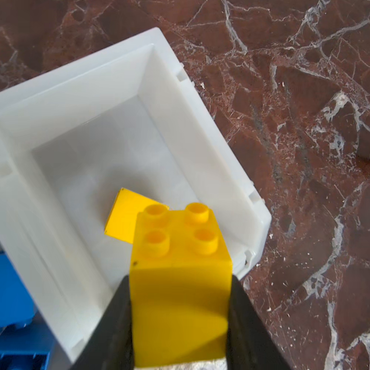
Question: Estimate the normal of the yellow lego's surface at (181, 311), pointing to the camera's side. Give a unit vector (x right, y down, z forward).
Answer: x=0.10, y=0.35, z=-0.93

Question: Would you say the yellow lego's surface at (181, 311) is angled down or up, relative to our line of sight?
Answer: Down.

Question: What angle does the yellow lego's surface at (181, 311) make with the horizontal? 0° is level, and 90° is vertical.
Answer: 27°.

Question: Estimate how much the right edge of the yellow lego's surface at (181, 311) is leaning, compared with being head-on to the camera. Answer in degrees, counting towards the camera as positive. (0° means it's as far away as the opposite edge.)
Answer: -7

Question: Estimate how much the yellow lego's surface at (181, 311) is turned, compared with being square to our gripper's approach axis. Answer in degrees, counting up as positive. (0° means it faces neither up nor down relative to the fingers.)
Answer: 14

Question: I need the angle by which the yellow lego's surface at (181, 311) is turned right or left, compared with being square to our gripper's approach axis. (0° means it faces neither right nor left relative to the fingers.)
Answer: Right by 4°.

